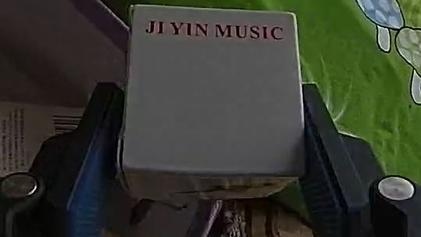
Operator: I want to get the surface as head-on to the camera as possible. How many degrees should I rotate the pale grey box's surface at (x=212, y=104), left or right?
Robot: Turn it 7 deg left
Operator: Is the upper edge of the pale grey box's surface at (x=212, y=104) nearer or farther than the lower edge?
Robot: Farther
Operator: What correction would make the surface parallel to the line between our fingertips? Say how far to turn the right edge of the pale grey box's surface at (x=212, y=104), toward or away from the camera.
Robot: Turn it 5 deg toward the camera
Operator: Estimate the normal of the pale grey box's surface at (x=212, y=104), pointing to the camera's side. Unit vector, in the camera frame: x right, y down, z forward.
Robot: (0.11, -0.26, -0.96)
